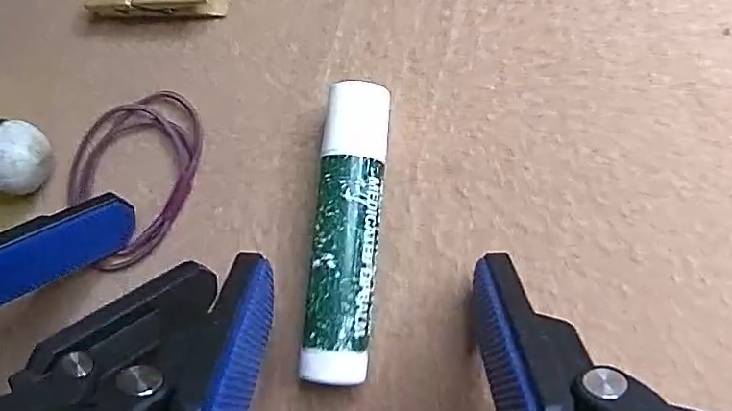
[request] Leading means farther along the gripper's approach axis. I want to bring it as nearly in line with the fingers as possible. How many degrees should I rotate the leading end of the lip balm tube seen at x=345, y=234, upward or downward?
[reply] Turn it 58 degrees downward.
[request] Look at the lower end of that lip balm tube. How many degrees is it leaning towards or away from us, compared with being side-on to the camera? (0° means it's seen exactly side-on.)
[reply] 6 degrees towards us.
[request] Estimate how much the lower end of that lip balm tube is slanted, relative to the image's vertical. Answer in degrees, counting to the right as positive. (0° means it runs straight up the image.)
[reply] -5
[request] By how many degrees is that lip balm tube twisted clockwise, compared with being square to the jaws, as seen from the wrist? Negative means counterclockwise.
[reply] 6
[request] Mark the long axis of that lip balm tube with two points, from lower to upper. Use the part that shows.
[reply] x=332, y=387 and x=360, y=80
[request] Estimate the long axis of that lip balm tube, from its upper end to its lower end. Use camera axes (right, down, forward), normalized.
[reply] (-0.09, 0.98, -0.15)
